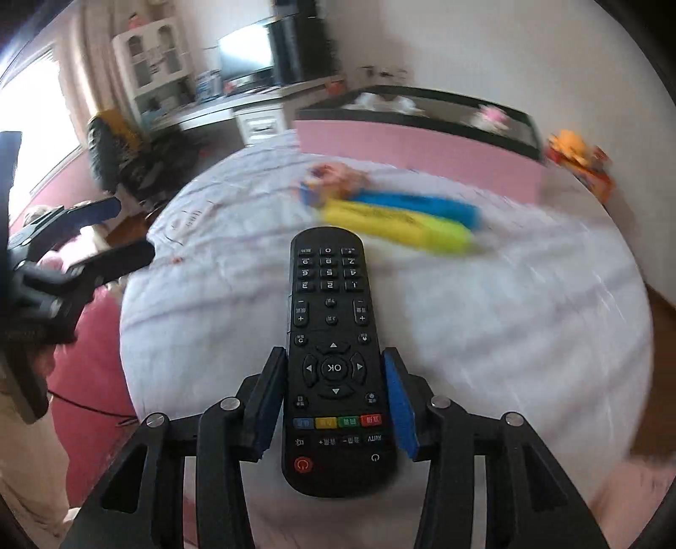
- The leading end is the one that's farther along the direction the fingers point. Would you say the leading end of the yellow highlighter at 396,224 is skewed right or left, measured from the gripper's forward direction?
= Left.
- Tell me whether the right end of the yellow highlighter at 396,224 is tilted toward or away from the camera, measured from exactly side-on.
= Toward.
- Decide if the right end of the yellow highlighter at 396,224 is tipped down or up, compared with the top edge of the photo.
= Down.
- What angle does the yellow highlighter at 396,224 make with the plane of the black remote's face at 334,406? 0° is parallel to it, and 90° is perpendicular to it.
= 5 degrees.
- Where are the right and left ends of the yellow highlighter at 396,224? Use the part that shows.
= 470,244 and 320,209
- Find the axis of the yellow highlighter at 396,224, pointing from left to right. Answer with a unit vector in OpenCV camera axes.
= x=0.90, y=0.26, z=-0.35
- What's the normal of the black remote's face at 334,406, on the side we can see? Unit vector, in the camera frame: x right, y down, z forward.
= x=0.02, y=-0.69, z=-0.72
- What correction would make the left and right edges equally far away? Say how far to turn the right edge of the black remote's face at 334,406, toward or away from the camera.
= Turn it toward the camera by 1 degree.
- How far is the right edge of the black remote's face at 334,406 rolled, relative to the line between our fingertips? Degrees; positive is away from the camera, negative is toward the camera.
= 0
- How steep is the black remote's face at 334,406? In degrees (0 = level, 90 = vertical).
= 7 degrees.
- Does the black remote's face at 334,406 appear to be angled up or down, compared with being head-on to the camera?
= Up.
